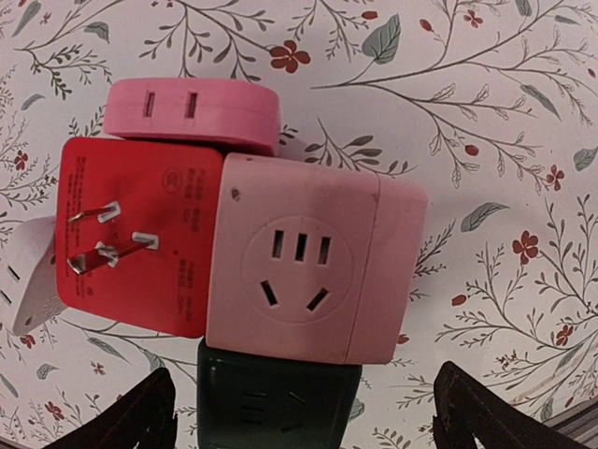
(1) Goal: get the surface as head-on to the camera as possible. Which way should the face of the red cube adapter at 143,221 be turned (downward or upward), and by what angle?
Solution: Turn it 6° up
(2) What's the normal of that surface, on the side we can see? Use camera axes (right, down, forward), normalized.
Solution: (0.03, 0.10, -0.99)
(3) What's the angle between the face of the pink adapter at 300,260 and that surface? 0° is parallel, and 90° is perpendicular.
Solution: 1°
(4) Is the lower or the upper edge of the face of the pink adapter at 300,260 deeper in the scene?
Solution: Lower
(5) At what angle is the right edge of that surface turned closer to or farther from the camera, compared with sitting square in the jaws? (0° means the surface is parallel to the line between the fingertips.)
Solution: 2° farther
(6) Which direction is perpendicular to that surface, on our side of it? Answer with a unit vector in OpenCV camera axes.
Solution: (0.02, 0.11, -0.99)
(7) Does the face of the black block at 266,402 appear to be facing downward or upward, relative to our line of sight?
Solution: Down
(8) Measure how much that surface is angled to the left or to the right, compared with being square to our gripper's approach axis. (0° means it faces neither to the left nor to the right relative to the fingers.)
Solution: 2° right
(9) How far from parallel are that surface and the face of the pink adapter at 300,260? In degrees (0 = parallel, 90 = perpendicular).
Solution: 1°
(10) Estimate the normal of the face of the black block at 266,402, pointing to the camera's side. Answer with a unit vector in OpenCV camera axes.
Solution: (0.03, 0.13, -0.99)
